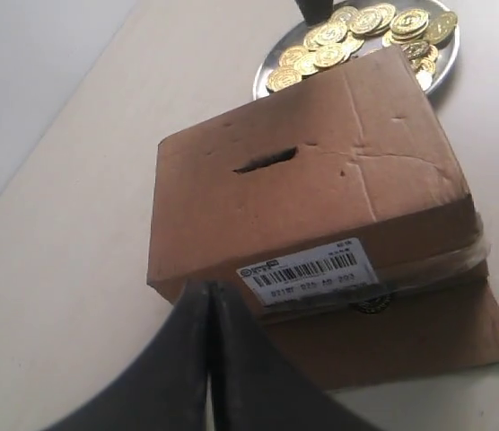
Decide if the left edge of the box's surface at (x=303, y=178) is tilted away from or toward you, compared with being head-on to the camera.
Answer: away from me
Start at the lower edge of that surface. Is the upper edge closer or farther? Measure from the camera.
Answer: farther
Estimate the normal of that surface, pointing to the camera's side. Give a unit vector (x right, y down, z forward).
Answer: (-0.39, -0.51, -0.76)
